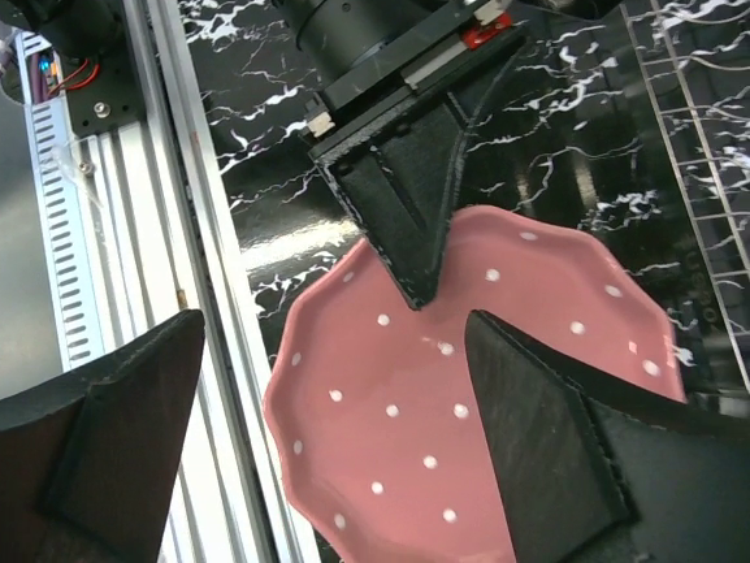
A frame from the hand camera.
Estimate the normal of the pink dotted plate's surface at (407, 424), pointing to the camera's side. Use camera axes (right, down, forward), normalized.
(-0.07, -0.13, -0.99)
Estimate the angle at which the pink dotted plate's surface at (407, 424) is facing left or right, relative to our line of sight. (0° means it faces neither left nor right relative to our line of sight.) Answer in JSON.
{"direction": "left", "degrees": 1}
